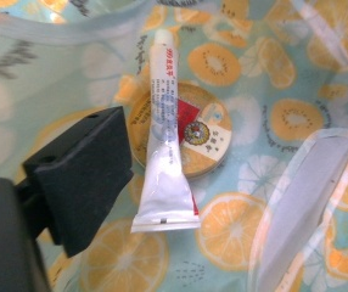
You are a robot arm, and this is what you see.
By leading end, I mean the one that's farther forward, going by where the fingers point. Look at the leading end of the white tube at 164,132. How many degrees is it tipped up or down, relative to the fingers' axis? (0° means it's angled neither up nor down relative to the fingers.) up by 53°
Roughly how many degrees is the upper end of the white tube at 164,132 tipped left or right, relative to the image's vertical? left by 2°
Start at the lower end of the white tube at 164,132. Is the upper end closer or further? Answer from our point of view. further
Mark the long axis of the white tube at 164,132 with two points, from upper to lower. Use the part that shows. 162,29 and 167,230
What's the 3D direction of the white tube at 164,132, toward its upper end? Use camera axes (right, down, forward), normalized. [-0.04, -0.94, 0.35]
